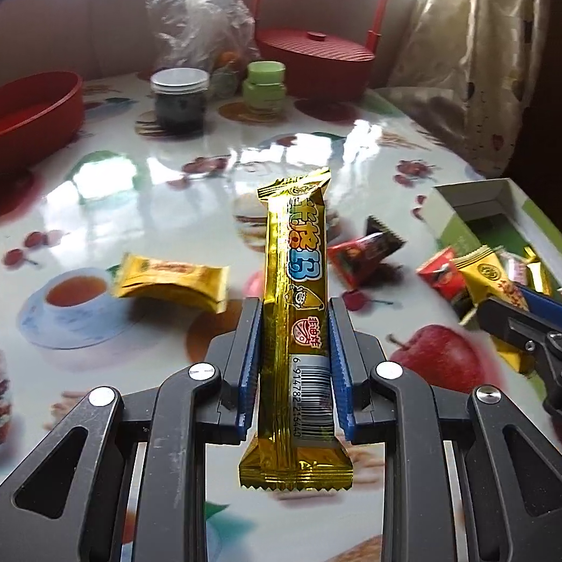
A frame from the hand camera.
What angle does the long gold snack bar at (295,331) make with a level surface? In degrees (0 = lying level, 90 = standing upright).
11 degrees
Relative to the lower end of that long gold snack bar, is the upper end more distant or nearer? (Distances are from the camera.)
More distant
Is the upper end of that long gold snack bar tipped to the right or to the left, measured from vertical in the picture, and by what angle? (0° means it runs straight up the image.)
0 degrees
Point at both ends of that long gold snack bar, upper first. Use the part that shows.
(295,169) and (294,490)
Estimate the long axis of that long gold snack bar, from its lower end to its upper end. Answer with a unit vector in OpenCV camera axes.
(0.02, -0.91, 0.42)
